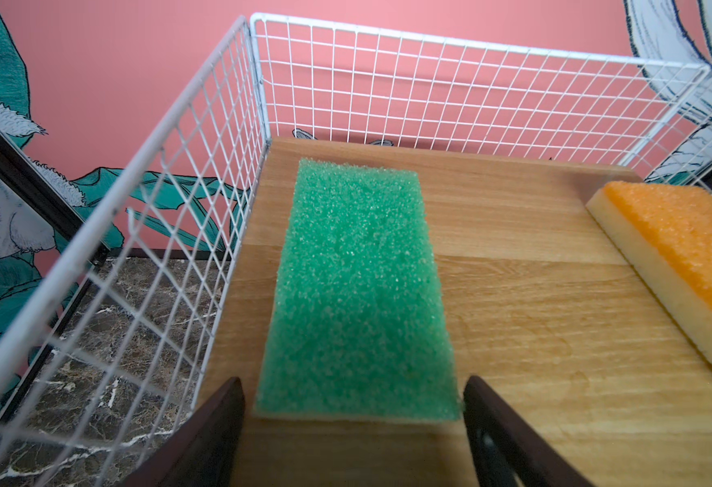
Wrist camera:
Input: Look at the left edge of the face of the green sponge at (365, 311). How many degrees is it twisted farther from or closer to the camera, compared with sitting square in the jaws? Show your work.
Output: Normal (right, down, forward): x=0.12, y=-0.60, z=-0.79
Line between the fingertips: x=1.00, y=0.00, z=0.03
Result: Closer by 6 deg.
